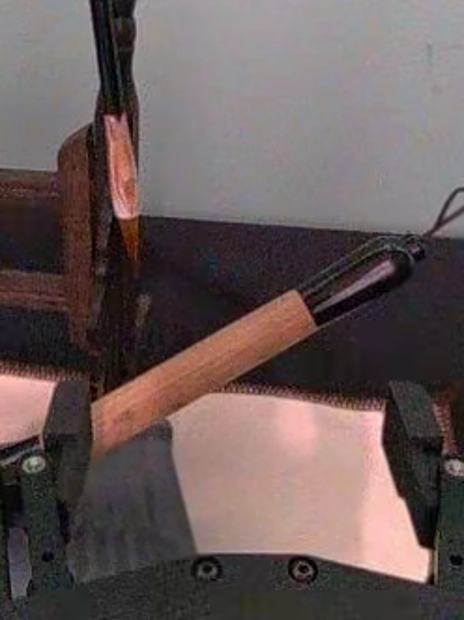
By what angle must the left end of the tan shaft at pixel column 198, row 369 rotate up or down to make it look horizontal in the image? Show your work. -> Ends: left column 85, row 435; right column 306, row 306
Result: Turn it up by 30°.
